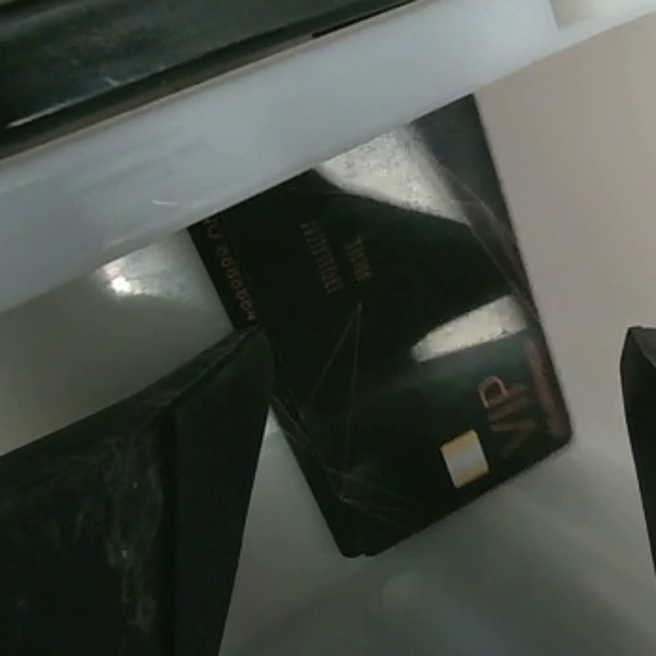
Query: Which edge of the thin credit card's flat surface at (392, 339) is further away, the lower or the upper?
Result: lower
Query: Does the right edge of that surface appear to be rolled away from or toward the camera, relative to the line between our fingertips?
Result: away
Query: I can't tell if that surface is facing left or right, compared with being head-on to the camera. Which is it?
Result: right
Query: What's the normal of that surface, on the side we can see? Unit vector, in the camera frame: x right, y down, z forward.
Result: x=0.33, y=0.28, z=-0.90
